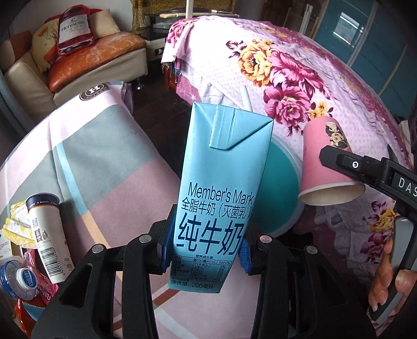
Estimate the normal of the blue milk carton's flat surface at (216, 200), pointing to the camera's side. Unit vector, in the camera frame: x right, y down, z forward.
[0.04, 0.18, -0.98]
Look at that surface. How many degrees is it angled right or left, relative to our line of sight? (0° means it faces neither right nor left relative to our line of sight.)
right by 5°
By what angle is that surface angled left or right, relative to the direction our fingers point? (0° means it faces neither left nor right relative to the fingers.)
0°
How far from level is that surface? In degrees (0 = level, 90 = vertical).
38°
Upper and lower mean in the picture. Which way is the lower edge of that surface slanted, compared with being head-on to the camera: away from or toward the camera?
away
